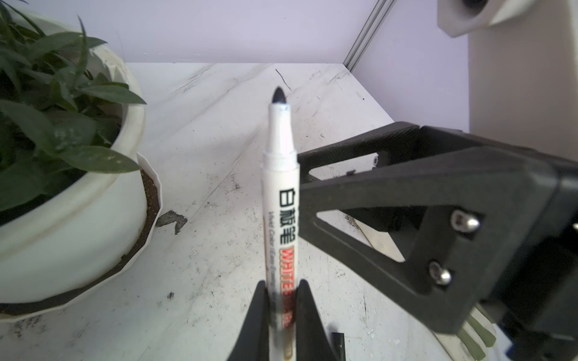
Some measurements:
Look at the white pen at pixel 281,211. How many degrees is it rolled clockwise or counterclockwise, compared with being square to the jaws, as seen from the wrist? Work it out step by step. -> Ends: upper 279,87; lower 283,360
Axis, lower to upper (right, down, forward): [0.00, -0.96, -0.26]
Fingers: [-0.04, -0.46, 0.89]
Result: 1° CCW
